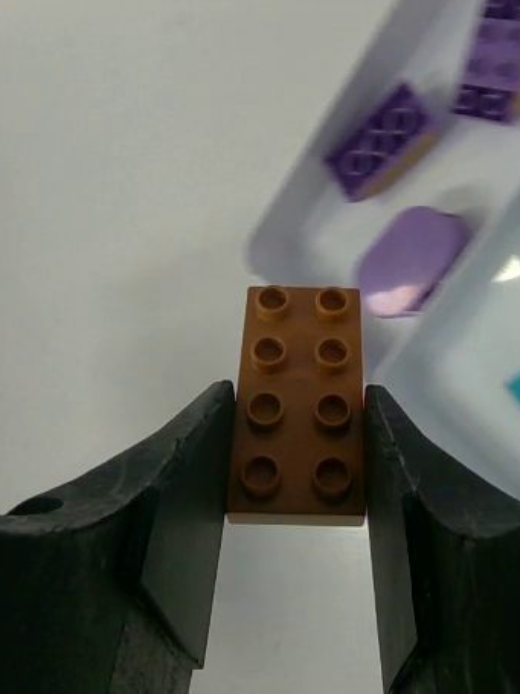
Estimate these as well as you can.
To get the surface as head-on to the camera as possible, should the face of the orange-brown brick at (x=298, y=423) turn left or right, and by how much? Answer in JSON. {"turn": "right", "degrees": 3}
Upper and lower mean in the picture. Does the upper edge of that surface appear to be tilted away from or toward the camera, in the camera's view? away
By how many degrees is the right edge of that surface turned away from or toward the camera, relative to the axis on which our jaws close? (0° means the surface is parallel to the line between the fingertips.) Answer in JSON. {"direction": "none", "degrees": 0}
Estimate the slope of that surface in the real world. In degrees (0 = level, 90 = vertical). 47°
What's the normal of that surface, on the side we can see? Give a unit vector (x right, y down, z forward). x=-0.09, y=-0.52, z=-0.85
